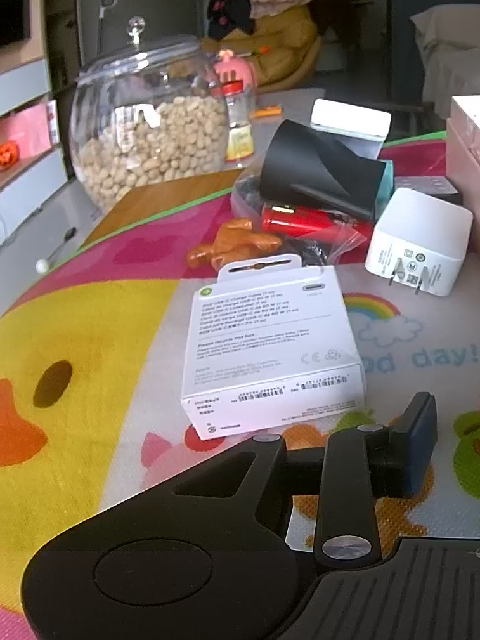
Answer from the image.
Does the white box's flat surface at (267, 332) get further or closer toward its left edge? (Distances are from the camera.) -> further
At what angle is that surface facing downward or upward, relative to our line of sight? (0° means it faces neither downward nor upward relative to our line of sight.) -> up by 50 degrees
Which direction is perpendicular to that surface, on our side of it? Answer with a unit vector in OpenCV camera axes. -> x=-0.24, y=-0.76, z=-0.60
